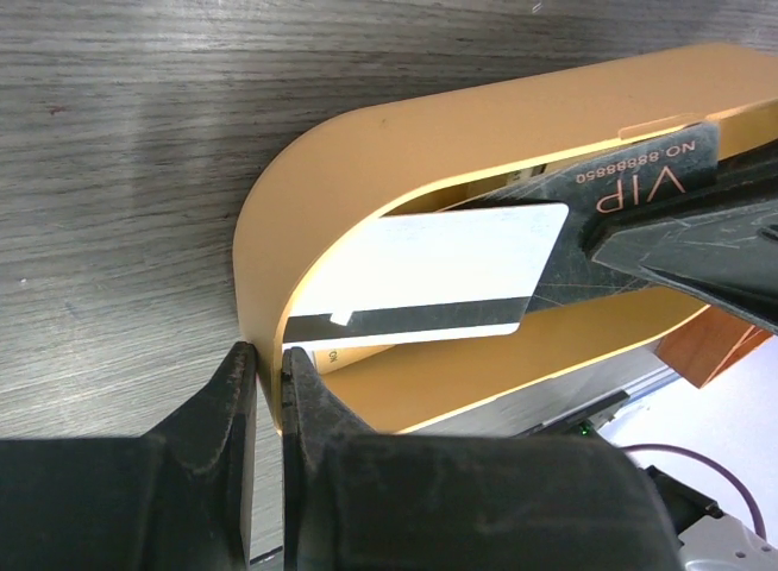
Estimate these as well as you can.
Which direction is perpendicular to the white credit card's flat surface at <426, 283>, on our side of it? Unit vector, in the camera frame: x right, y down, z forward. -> (0.28, 0.68, -0.68)
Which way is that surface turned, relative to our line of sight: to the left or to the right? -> Right.
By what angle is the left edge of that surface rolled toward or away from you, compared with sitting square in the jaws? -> Toward by 7°.
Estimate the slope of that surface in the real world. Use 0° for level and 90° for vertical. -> 20°.
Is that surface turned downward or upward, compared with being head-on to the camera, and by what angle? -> Down by 46°.
